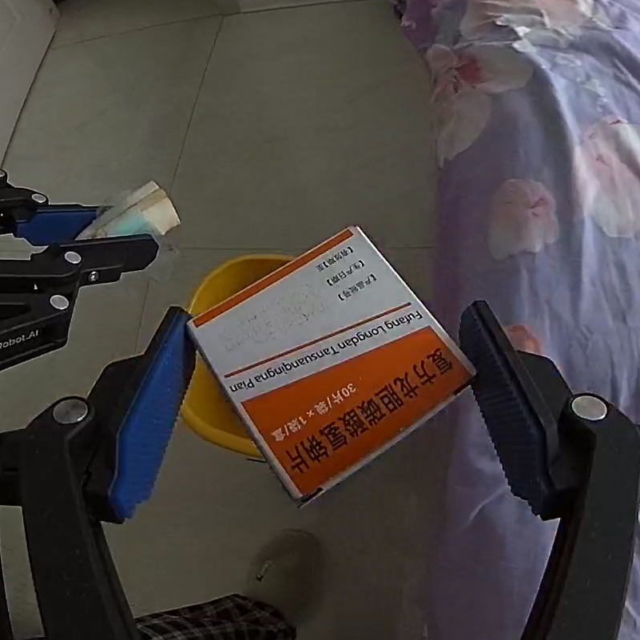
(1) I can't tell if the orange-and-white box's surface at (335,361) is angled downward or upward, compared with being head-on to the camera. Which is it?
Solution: upward
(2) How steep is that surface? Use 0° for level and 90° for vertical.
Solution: 8°
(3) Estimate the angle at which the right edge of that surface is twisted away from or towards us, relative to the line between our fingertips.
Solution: 5° towards us
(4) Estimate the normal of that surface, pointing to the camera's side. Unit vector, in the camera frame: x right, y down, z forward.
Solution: (-0.11, -0.39, -0.91)
